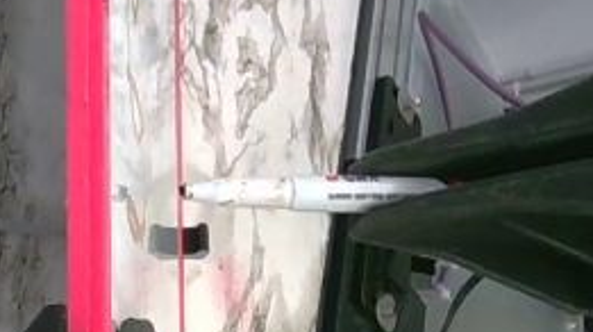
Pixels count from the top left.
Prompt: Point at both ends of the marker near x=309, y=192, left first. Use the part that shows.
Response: x=180, y=195 and x=444, y=190

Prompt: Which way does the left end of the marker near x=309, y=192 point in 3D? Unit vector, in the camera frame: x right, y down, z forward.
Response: [-0.98, 0.01, -0.19]

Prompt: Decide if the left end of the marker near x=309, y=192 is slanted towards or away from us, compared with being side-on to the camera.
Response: towards us

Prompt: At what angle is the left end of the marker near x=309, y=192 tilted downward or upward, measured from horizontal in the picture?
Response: 1° downward

